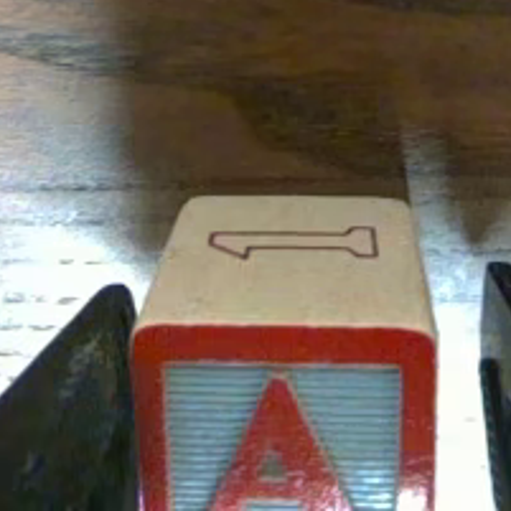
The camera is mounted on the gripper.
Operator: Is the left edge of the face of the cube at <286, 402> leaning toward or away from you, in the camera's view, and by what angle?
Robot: away by 4 deg
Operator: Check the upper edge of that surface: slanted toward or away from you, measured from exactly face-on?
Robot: toward
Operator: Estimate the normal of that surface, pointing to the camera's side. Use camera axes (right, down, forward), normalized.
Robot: x=-0.10, y=0.36, z=-0.93
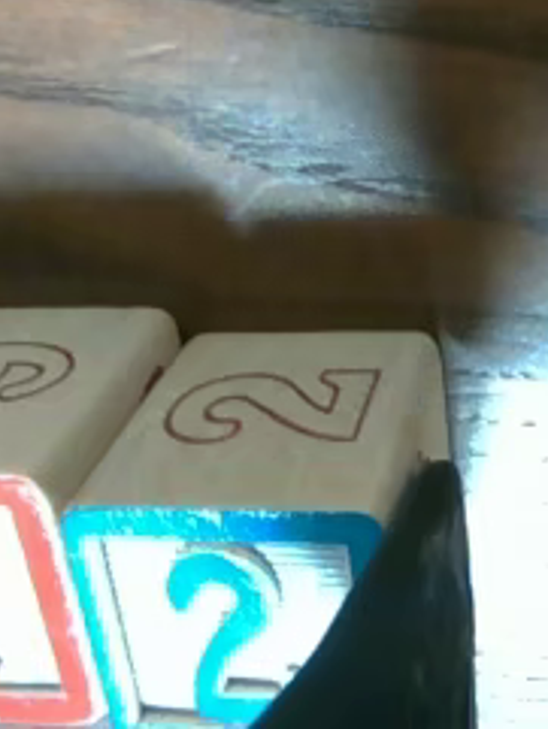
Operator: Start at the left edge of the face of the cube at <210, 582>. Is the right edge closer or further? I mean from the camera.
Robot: closer
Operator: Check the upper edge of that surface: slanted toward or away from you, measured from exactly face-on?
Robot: toward
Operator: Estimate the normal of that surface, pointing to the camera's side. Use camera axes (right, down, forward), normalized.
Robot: x=-0.29, y=0.49, z=-0.82
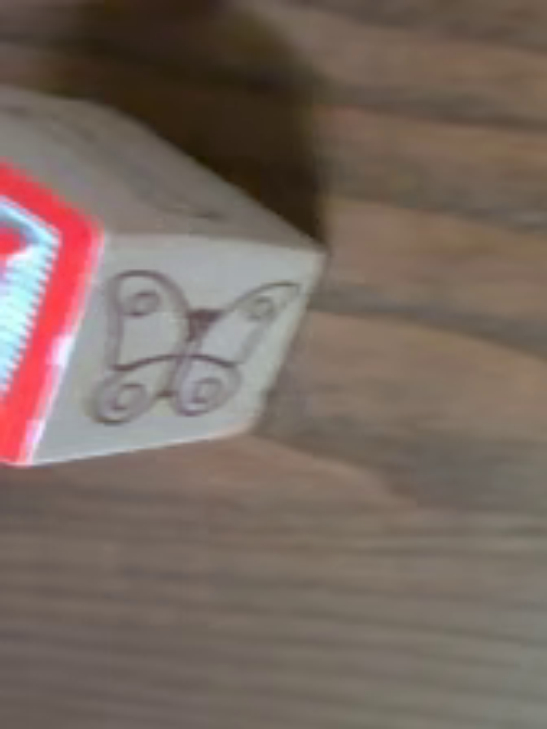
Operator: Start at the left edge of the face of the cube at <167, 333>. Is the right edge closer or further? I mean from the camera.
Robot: further
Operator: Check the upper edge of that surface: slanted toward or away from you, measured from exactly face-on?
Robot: toward
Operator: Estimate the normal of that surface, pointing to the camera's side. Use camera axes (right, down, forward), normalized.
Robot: x=0.70, y=0.50, z=-0.52
